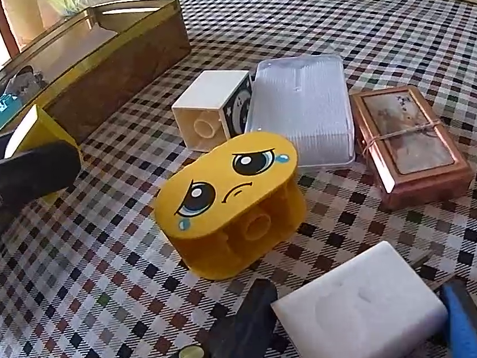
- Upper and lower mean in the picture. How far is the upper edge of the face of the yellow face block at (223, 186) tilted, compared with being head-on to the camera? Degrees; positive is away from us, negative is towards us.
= 43
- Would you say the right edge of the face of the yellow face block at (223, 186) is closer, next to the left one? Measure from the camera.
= Yes
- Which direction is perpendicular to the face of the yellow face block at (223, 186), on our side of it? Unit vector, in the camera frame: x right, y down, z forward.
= x=-0.24, y=-0.67, z=-0.70
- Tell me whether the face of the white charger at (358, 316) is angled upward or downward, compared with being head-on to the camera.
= Up
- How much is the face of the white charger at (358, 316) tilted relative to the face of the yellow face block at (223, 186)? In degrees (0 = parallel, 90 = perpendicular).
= 1 degree
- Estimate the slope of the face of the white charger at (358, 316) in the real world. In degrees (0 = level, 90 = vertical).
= 1 degree
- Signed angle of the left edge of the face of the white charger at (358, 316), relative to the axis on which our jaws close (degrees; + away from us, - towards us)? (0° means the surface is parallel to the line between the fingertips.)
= 0
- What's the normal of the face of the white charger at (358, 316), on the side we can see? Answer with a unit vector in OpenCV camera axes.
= x=-0.24, y=-0.69, z=-0.68
